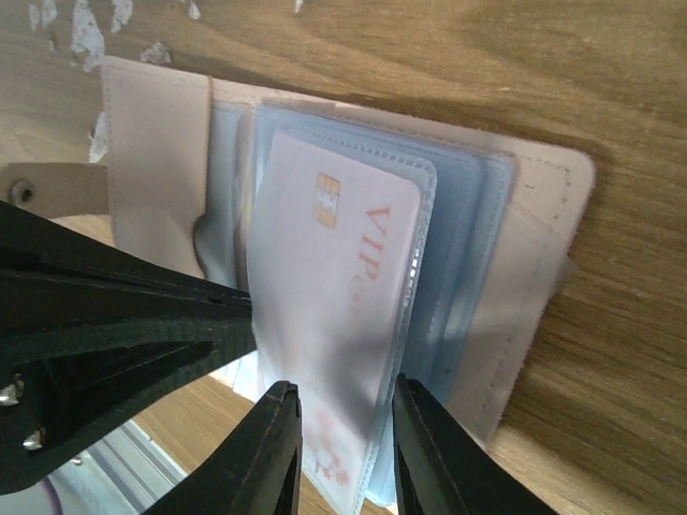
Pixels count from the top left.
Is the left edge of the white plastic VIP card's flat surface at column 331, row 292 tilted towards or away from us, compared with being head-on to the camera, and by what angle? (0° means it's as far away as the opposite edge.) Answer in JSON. {"direction": "away", "degrees": 48}
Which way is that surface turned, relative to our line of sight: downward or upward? down
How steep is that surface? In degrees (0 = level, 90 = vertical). 10°
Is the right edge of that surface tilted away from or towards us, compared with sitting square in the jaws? towards
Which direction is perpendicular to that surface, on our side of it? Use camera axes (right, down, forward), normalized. (-0.72, 0.12, -0.69)
